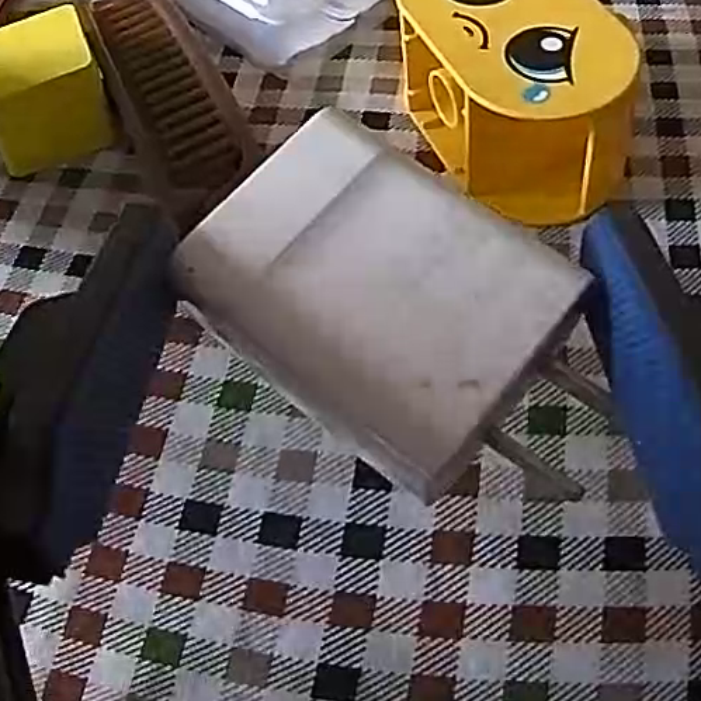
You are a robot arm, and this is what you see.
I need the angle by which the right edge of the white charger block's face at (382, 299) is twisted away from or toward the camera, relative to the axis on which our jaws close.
4° toward the camera
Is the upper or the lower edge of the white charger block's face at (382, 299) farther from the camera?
the upper edge
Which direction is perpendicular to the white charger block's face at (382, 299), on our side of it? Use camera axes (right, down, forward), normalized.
[-0.09, -0.32, -0.94]
